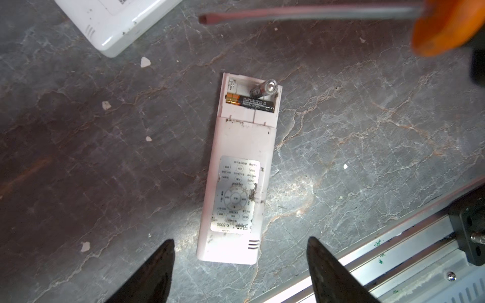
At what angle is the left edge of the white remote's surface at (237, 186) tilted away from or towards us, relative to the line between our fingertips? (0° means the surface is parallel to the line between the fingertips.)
Towards us by 7 deg.

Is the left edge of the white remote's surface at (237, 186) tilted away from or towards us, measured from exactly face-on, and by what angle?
Towards us by 7 deg.

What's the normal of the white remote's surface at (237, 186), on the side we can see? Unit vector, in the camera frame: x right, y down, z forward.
(0.14, 0.01, -0.99)

